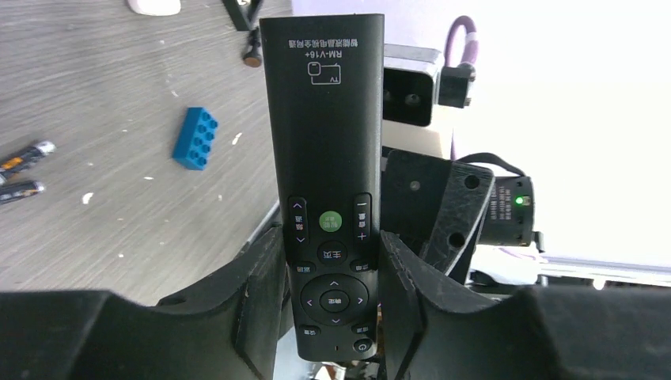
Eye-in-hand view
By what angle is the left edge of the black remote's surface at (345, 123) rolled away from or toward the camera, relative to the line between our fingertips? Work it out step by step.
Normal (right, down, forward): (0.00, 0.45, -0.89)
Line between the fingertips: (1.00, 0.00, 0.01)
Result: 0 degrees.
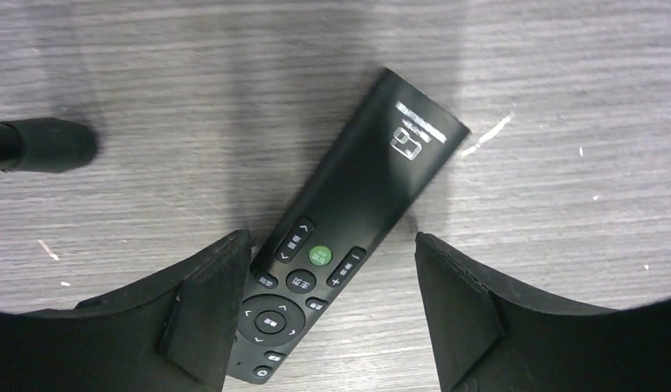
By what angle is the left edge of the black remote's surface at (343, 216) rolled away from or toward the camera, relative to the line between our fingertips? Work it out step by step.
Normal (right, down, forward): (0.02, 0.36, -0.93)
Line between the fingertips: (1.00, 0.00, 0.00)
Result: 1 degree toward the camera.
